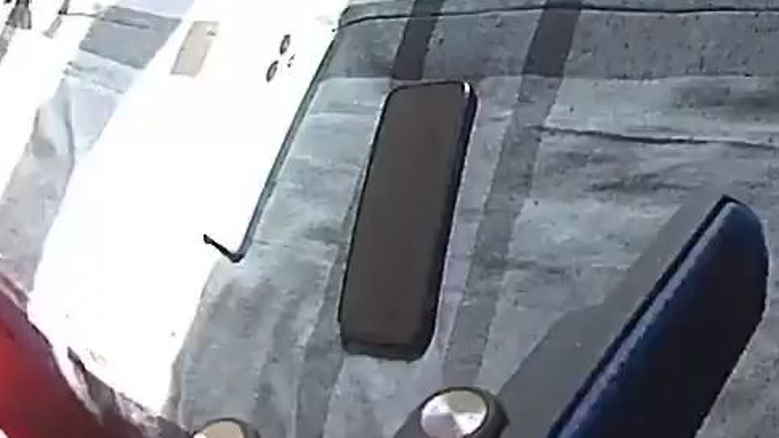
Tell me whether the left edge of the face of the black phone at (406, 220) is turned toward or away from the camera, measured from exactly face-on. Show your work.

Normal (right, down, forward): (-0.68, -0.38, -0.63)
Result: Away from the camera.

